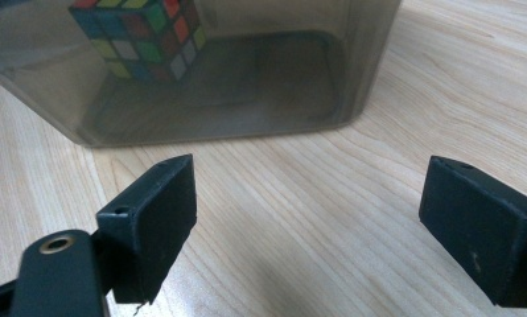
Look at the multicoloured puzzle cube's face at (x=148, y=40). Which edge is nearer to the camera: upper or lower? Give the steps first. Normal (right, down, forward): [0.04, 0.85, -0.53]
Result: Upper
